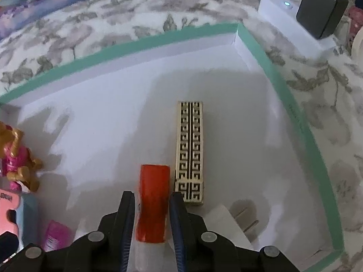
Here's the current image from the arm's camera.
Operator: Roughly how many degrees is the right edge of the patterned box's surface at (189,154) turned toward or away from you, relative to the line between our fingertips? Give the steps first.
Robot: Normal (right, down, forward): (0.01, -0.41, -0.91)
Line between the fingertips: (0.99, 0.01, 0.16)
Result: toward me by 8°
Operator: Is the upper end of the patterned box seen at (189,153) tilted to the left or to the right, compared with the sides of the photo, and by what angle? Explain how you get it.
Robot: Ends: upper (189,100); lower (187,205)
Result: to the right by 1°
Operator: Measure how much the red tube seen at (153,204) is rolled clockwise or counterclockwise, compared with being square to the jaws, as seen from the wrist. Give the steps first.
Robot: Ends: upper (156,164); lower (150,244)
Axis, lower to upper (right, down, forward): (0.02, -0.94, 0.34)
Fingers: (-0.15, -0.23, 0.96)
Result: clockwise by 5°
